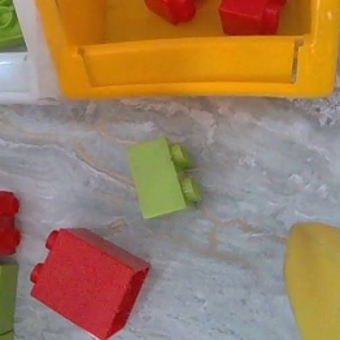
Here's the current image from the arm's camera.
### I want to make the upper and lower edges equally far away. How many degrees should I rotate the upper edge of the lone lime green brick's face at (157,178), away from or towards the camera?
turn it 4° towards the camera

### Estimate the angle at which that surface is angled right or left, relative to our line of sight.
13° left

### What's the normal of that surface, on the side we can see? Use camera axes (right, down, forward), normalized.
[-0.21, -0.08, -0.98]

